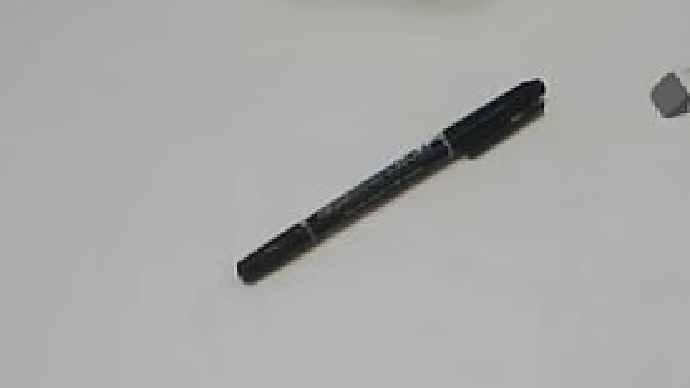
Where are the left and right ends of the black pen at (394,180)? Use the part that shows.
(237,273) and (547,89)
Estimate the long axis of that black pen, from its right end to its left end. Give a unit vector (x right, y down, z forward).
x=-0.82, y=0.49, z=-0.30
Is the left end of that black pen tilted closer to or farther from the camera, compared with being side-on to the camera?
Closer to the camera
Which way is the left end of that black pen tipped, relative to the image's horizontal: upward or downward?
Downward
